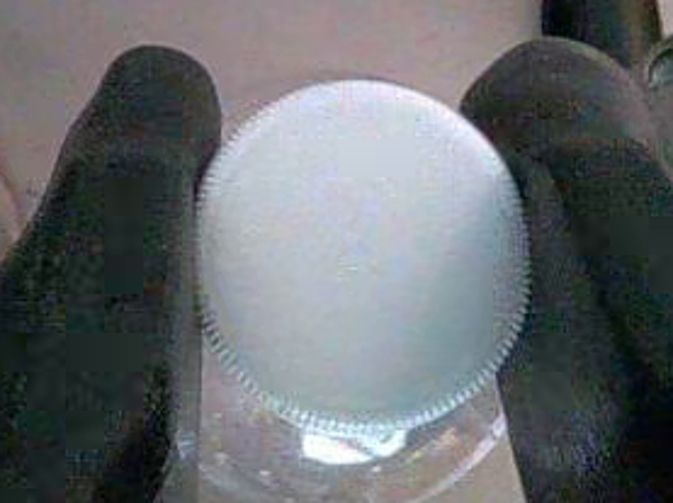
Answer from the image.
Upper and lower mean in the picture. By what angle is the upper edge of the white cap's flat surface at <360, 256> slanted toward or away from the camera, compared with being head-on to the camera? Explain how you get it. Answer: Normal (right, down, forward): (0.02, -0.04, -1.00)
Result: Away by 2°.
